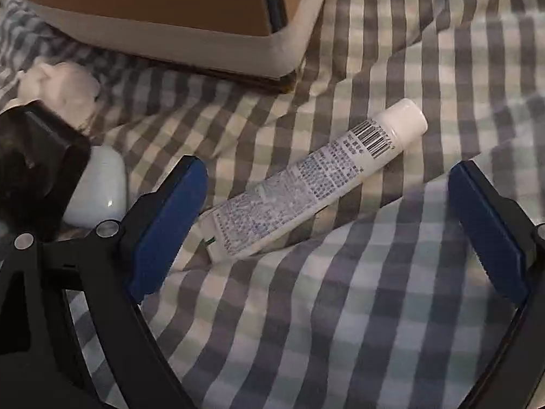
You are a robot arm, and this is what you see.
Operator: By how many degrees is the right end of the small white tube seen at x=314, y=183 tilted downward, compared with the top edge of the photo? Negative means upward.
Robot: -33
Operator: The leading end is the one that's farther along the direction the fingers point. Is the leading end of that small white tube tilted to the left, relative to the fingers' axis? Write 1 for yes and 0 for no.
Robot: 0
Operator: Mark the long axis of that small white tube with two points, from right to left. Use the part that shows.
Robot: x=420, y=110 and x=204, y=247
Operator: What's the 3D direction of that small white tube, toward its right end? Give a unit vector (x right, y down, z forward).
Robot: [0.82, -0.52, -0.23]
